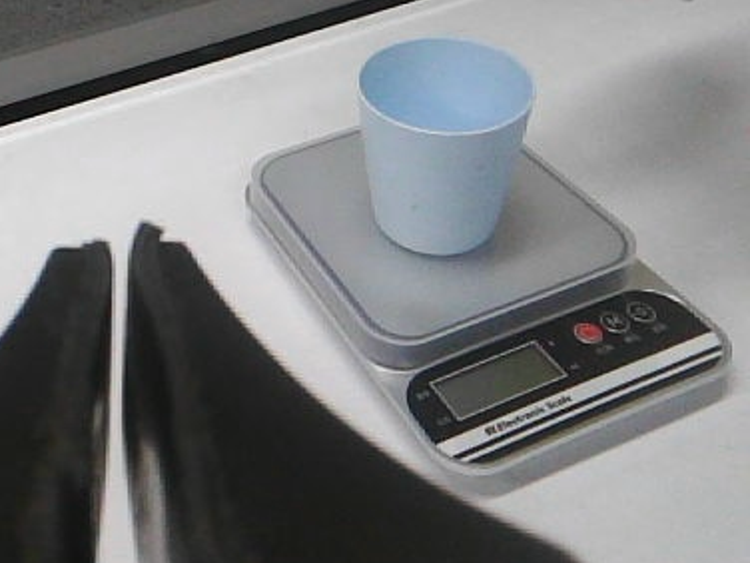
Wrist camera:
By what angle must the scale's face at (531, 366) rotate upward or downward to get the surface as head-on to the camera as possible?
turn it 37° down
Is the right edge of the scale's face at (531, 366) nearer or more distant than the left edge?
more distant
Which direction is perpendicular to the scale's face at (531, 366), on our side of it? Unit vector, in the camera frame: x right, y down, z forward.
x=0.10, y=-0.64, z=-0.76
